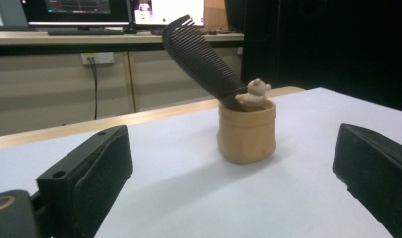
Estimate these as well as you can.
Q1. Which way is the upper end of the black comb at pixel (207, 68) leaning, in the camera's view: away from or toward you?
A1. Toward me.

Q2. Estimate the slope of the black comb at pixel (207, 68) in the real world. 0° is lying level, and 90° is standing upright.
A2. 45 degrees.

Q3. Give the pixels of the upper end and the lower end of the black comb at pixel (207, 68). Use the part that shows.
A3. (167, 25) and (244, 108)

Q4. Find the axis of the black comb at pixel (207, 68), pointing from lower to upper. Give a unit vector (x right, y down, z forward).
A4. (-0.63, -0.53, -0.57)

